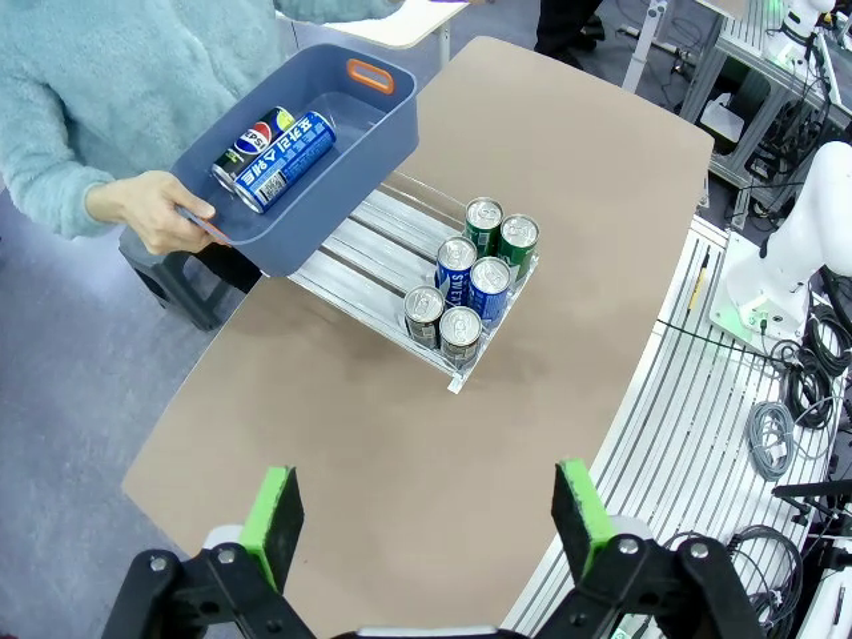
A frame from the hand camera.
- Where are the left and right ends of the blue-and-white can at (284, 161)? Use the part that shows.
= (243, 202) and (327, 121)
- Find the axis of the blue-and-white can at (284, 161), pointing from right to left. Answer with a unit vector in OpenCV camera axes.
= x=-0.61, y=0.75, z=-0.25
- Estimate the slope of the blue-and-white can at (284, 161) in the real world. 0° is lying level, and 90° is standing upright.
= 2 deg.
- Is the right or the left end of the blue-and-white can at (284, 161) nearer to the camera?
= The left end.
